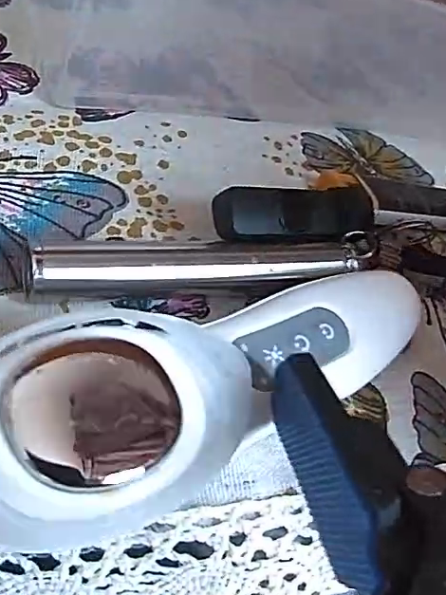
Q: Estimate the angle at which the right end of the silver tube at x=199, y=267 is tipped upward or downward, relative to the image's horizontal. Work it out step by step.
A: Ends: right x=371, y=258; left x=27, y=272
Result: Up by 2 degrees.
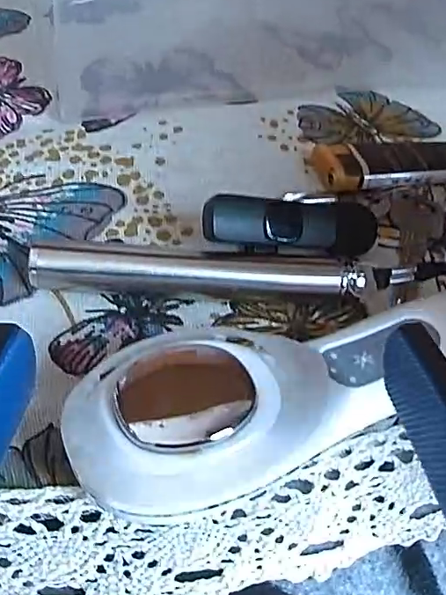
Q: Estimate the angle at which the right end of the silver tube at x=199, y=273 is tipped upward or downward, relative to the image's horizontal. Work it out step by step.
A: Ends: right x=371, y=279; left x=28, y=261
Result: Down by 3 degrees.
